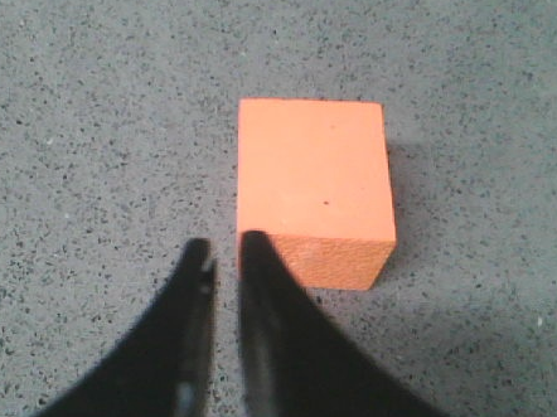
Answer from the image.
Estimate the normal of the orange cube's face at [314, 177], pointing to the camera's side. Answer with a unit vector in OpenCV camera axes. (0.07, -0.43, -0.90)
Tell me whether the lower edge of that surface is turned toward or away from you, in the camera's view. Toward.
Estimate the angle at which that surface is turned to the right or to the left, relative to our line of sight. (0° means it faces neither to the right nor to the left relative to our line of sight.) Right by 8 deg.
